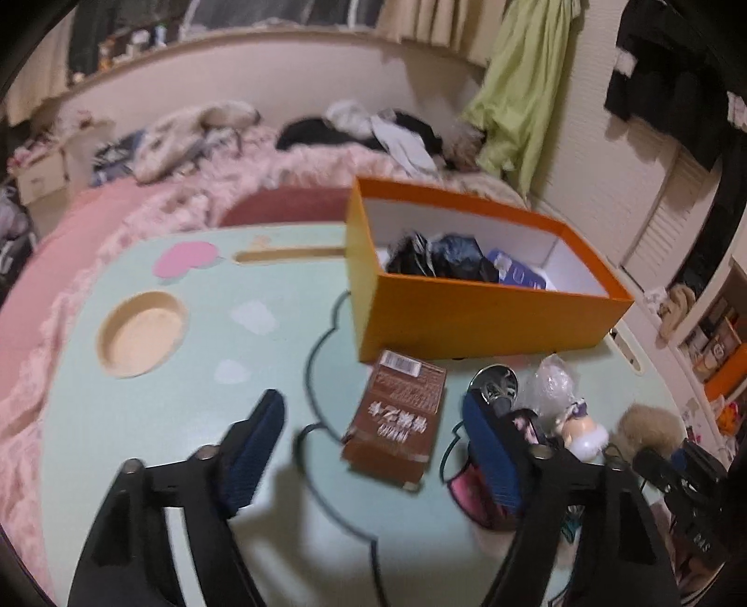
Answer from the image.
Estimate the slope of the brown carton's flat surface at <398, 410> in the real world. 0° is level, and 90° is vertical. 1°
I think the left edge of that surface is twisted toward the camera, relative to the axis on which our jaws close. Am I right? yes
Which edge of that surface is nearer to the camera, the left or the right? the left edge
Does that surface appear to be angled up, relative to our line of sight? yes
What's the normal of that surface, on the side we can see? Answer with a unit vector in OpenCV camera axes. (0.19, -0.71, -0.67)
